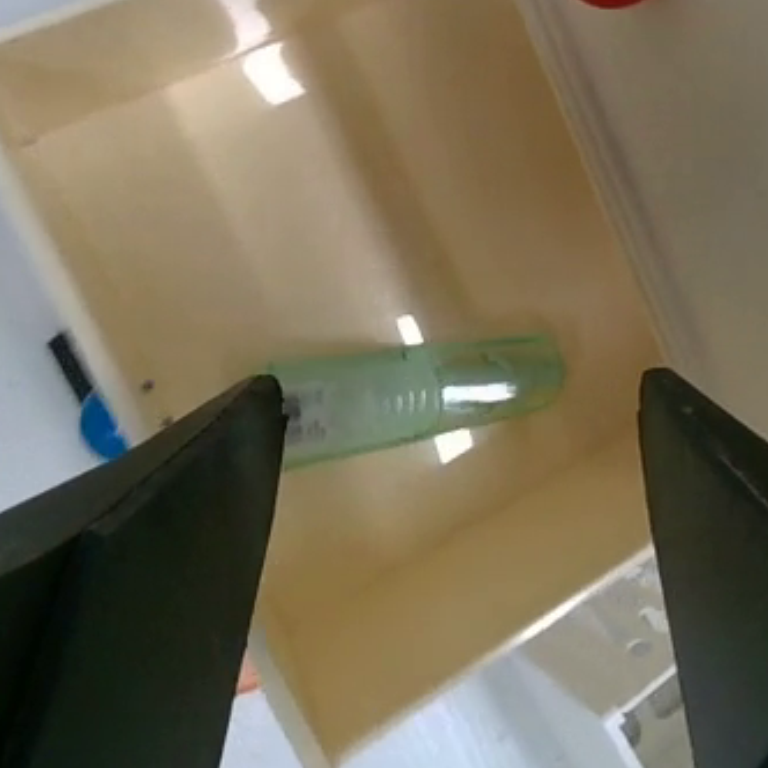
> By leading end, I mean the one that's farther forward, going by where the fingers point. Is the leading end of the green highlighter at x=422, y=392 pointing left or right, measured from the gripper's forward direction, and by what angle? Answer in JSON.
{"direction": "right", "degrees": 69}
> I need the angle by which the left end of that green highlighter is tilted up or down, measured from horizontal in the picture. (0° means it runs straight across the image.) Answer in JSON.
{"direction": "down", "degrees": 11}
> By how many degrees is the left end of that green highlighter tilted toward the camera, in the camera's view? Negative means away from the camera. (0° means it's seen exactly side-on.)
18
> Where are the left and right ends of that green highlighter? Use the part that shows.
x=274, y=421 and x=566, y=365
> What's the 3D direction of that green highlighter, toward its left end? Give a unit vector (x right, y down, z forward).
x=-0.95, y=0.17, z=-0.27
